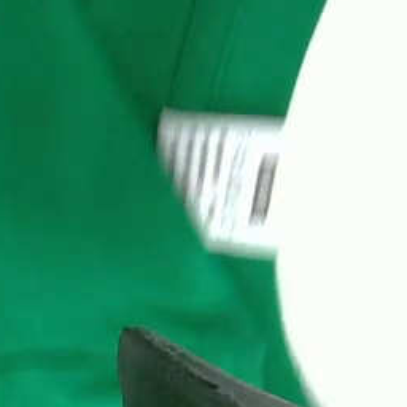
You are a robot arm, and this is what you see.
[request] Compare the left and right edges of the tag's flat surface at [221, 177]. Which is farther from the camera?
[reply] the right edge
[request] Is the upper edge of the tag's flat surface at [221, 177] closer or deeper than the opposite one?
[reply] closer
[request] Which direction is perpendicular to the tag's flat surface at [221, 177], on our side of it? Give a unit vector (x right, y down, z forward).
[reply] (0.12, 0.36, -0.93)
